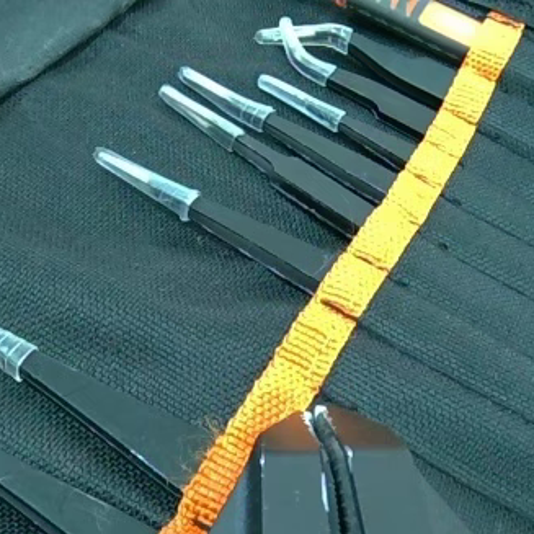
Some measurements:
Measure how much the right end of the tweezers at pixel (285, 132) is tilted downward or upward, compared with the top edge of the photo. downward by 28°
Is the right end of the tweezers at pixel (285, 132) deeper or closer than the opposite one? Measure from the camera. closer
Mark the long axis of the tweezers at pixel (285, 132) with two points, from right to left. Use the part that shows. (388, 188) and (178, 74)
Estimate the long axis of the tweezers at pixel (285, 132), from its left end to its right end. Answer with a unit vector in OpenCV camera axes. (0.85, 0.49, -0.19)
